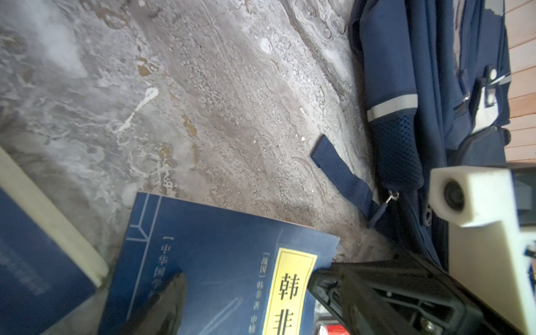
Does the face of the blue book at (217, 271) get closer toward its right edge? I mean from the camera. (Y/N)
N

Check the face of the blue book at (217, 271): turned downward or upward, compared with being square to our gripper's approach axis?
Upward

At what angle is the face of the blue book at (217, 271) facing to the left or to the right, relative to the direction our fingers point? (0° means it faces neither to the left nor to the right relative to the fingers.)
27° to the right

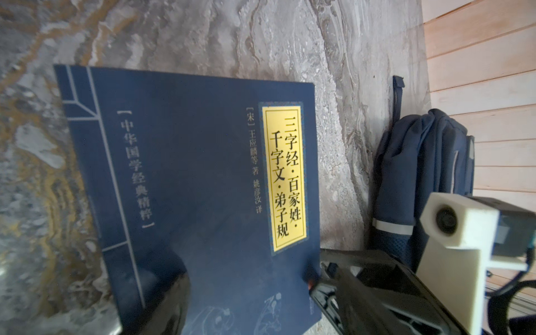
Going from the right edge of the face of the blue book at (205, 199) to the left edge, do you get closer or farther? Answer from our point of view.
Closer

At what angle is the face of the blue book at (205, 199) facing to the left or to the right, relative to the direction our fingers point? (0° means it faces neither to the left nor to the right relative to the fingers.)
35° to the right

